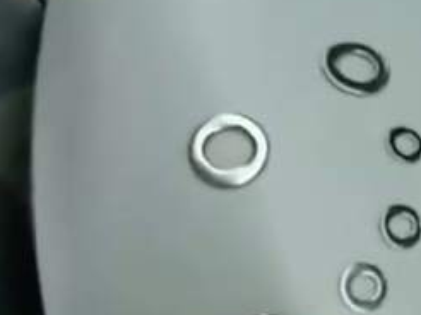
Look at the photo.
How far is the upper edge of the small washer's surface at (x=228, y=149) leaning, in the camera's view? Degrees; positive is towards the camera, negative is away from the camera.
-29

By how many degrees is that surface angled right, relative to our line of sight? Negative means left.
-6

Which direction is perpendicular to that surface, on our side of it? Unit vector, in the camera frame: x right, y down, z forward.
[-0.13, -0.47, -0.87]

